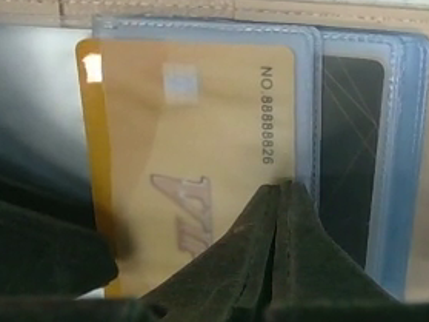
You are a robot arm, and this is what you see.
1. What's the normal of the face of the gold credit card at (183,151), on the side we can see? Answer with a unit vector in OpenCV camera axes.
x=-0.24, y=0.40, z=-0.88
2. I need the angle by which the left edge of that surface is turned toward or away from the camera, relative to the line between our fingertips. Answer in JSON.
{"direction": "away", "degrees": 6}
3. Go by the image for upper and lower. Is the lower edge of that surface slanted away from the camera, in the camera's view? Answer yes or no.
yes
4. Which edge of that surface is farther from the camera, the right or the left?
left
